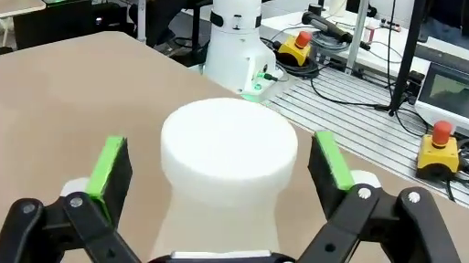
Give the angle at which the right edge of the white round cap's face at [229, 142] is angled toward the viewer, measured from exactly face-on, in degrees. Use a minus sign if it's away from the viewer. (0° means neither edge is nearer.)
-3

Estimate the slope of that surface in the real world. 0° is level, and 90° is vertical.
3°

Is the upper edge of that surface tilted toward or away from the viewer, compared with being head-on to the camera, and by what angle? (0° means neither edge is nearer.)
51° away

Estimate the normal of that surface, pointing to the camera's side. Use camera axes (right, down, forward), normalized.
(0.04, -0.80, -0.60)

